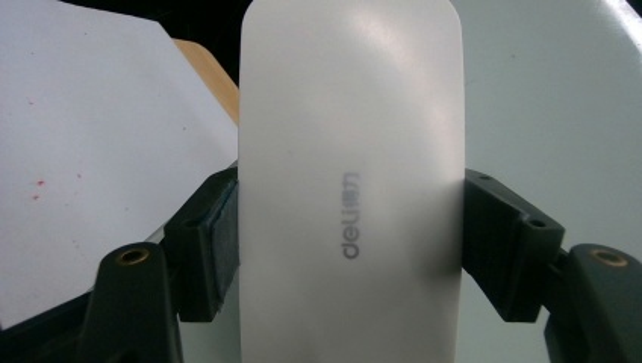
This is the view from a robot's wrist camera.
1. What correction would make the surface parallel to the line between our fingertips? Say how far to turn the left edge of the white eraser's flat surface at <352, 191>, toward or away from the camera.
0 degrees
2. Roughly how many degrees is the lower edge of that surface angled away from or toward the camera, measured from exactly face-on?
2 degrees away
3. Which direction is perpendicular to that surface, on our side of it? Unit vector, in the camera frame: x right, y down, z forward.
x=0.01, y=0.01, z=-1.00
